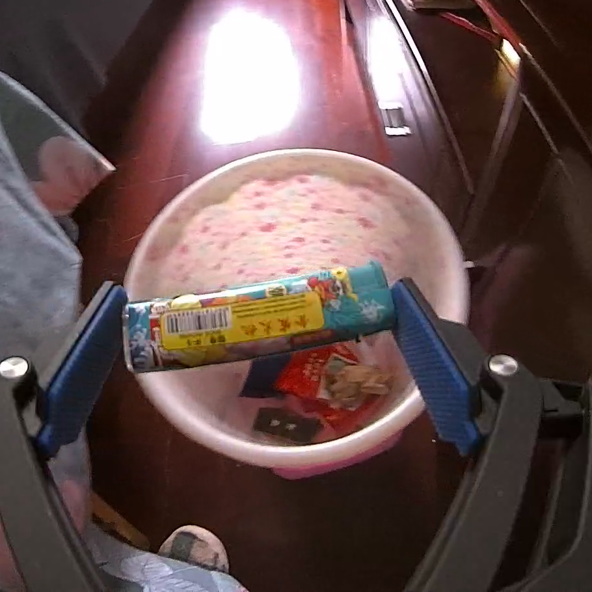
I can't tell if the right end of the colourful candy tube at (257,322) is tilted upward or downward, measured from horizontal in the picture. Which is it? Upward.
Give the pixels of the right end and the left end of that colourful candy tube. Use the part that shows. (390,293) and (122,339)
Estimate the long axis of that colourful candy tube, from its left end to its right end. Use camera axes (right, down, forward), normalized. [0.97, -0.19, 0.14]
